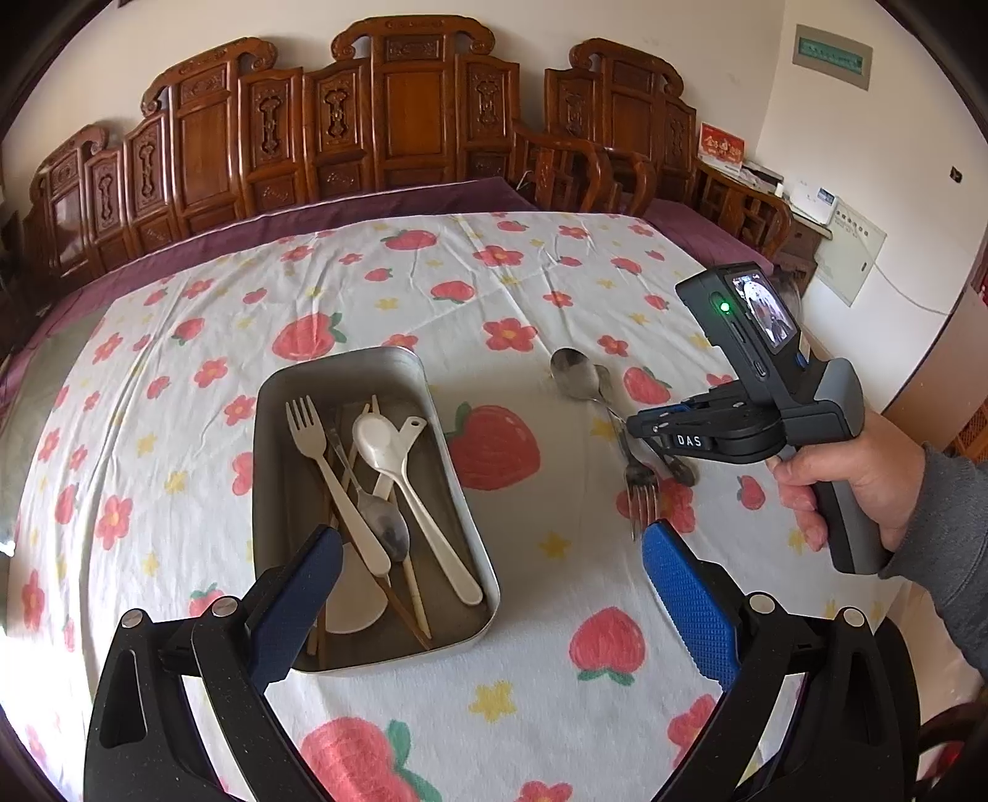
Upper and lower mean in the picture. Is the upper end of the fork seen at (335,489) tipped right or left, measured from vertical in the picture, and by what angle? Left by 29°
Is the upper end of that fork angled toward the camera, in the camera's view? No
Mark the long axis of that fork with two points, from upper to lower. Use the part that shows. (291,399) and (386,575)
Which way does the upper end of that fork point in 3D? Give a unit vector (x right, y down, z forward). (-0.62, -0.56, 0.55)
